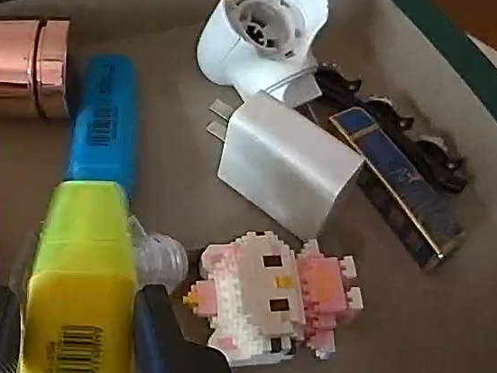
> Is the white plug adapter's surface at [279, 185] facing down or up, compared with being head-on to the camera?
Down
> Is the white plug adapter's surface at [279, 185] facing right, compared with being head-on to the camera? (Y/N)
N
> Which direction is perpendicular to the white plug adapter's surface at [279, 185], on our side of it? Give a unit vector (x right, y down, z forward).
(-0.60, 0.52, -0.61)
